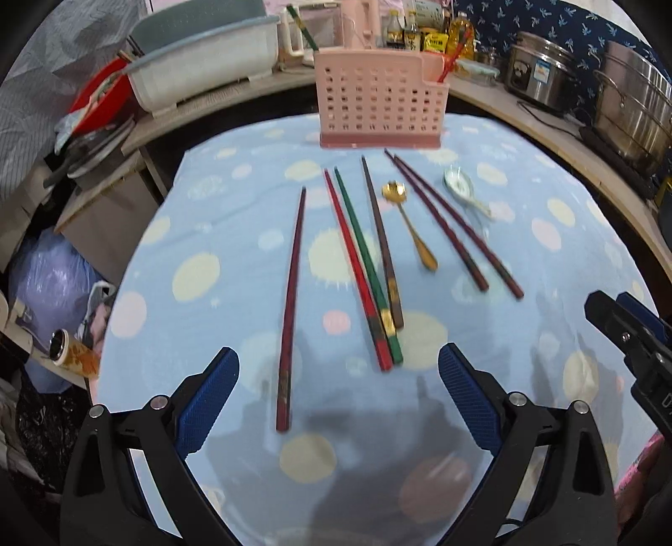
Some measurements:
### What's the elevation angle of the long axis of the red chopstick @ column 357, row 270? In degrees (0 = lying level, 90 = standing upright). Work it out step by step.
Ends: lower column 388, row 371; upper column 324, row 169
Axis, upper to lower (right, down, forward): (0.19, 0.78, -0.60)
Up: (-0.05, -0.59, -0.81)
Result: 1 degree.

